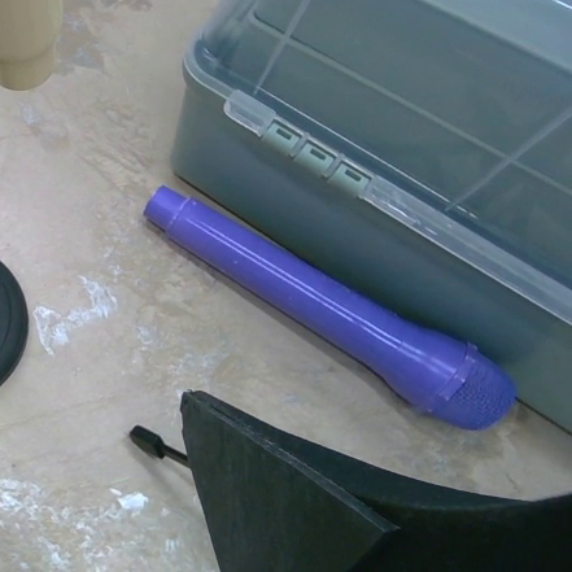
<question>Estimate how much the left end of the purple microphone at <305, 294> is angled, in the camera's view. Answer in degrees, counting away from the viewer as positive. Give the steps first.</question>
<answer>Ends: left <152, 197>; right <501, 417>
Axis, right to left (right, down, forward): [-0.82, -0.56, -0.04]
Result: -5</answer>
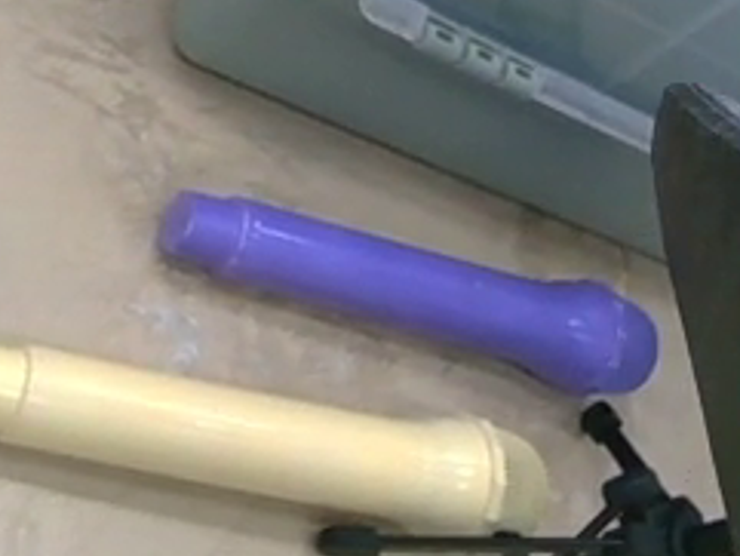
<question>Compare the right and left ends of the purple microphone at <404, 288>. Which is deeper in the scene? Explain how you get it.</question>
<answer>Ends: left <163, 218>; right <655, 359>
Axis, right to left (right, down, forward): [-0.83, -0.23, -0.51]
Result: right</answer>
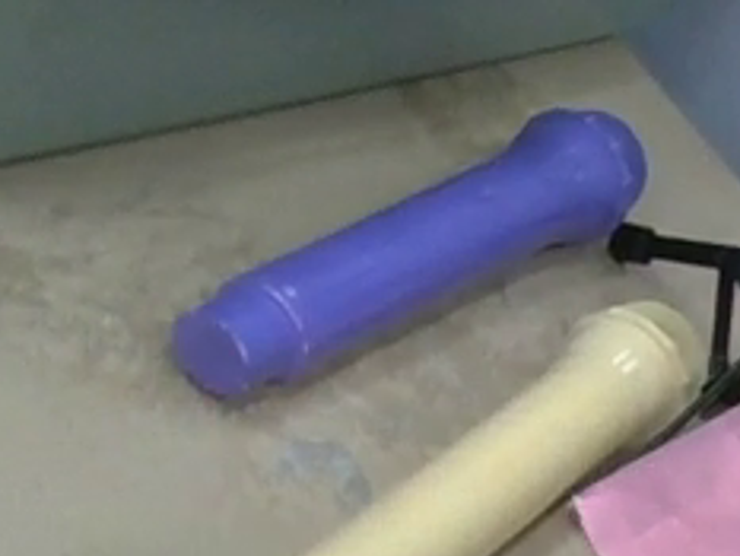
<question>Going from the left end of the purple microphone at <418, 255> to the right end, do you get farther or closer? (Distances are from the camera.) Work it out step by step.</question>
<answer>Ends: right <638, 142>; left <186, 374>
Axis, left to right (right, down, forward): [0.60, -0.34, 0.73]
Result: farther</answer>
